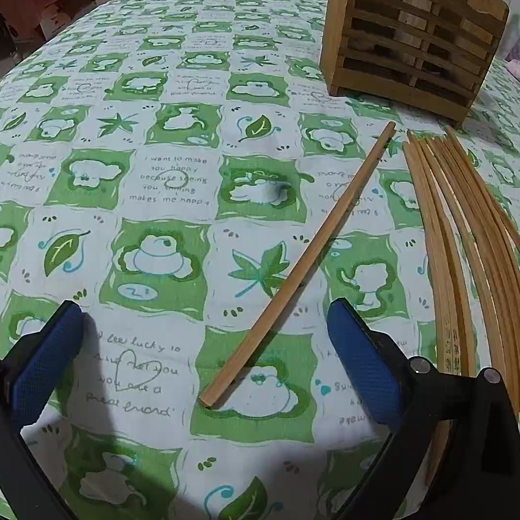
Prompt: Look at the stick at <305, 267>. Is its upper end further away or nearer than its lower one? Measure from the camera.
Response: further away

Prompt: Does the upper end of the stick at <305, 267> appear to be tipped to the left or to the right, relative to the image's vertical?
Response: right

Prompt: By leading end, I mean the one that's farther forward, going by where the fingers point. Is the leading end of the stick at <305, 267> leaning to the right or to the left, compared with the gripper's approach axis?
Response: right

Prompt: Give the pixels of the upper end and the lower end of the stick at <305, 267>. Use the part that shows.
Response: <390, 120> and <199, 400>

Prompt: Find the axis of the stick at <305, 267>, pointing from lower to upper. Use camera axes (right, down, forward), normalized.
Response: [0.56, -0.68, 0.46]

